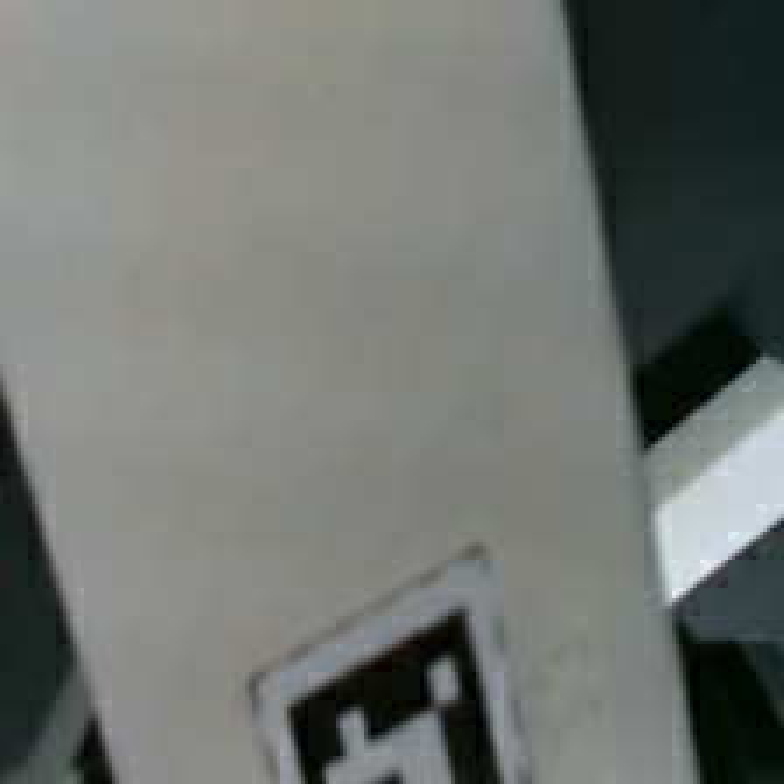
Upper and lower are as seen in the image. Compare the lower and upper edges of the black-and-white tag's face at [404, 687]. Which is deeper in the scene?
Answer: the lower edge
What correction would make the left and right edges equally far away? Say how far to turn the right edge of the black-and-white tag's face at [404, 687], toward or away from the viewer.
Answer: turn it away from the viewer by 3 degrees
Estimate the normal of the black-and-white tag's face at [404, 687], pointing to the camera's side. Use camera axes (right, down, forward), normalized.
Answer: [-0.06, 0.20, -0.98]
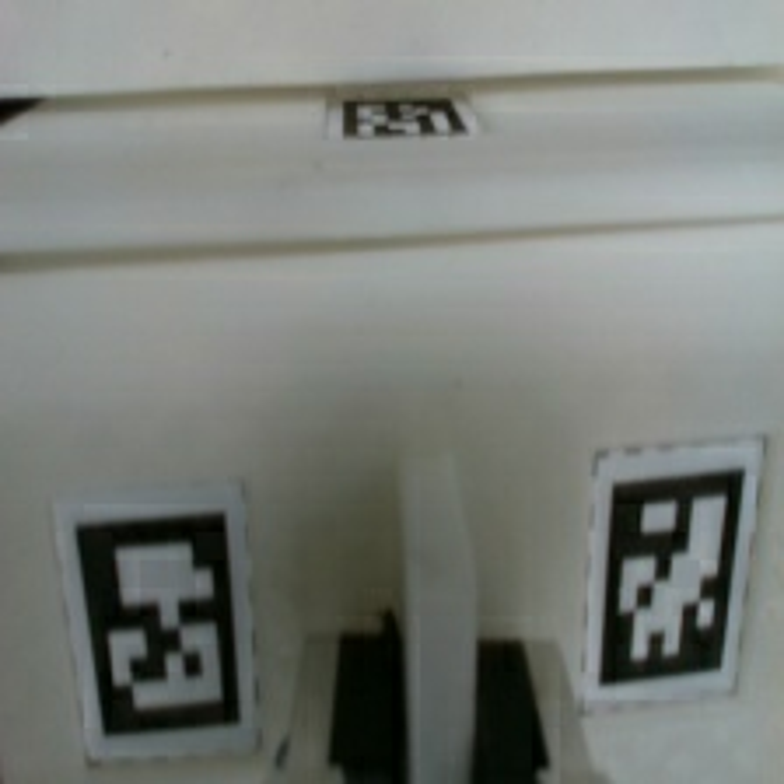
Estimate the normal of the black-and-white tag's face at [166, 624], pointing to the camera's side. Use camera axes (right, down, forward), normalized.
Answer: [0.15, 0.40, -0.90]
